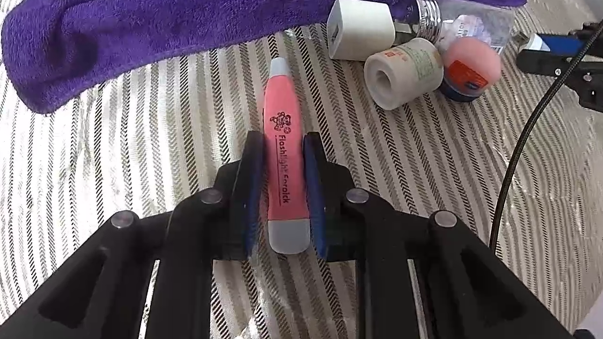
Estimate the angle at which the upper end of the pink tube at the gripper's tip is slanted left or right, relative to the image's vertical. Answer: left by 4°
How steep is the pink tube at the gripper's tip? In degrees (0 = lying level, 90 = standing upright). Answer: 1°
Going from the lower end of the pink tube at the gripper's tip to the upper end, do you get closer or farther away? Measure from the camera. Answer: farther away
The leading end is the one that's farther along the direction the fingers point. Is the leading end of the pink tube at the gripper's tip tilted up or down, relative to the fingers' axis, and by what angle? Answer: up by 44°
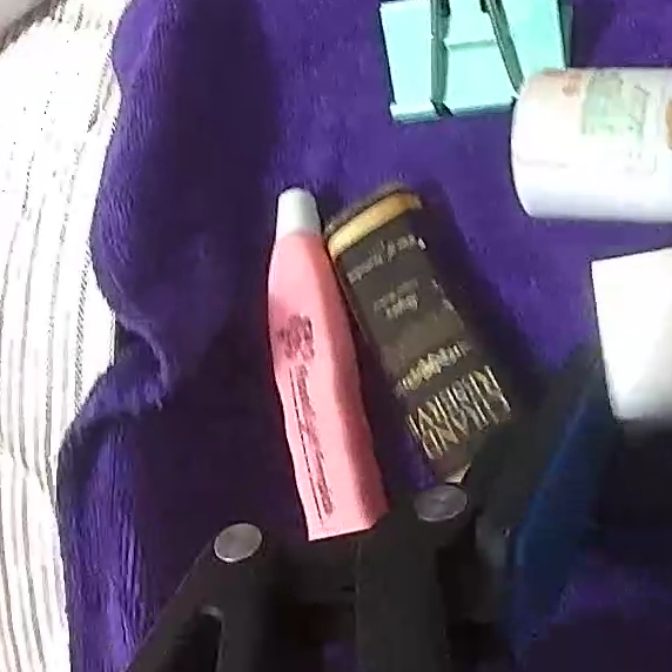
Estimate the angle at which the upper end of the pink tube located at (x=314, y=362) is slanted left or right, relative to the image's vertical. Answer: left by 9°
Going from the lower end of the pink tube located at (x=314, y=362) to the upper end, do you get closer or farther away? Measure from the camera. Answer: farther away
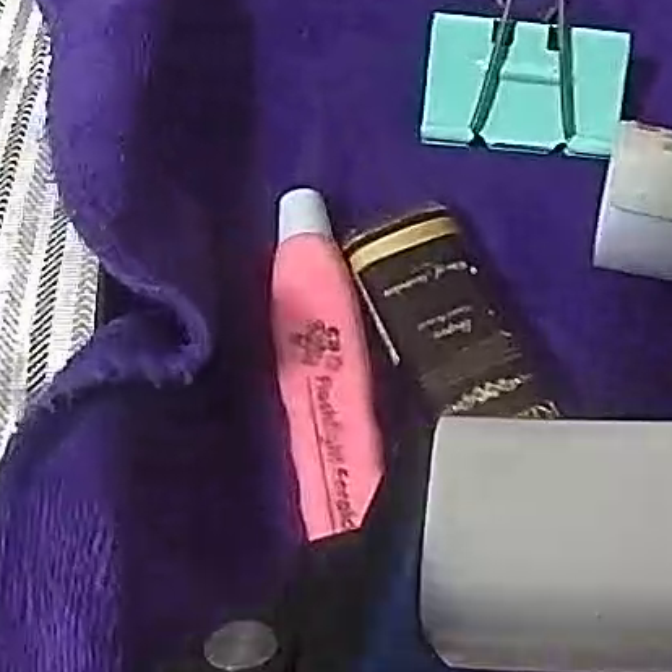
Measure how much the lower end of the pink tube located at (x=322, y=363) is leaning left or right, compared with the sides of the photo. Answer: right by 8°
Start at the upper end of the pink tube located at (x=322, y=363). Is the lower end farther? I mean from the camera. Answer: no
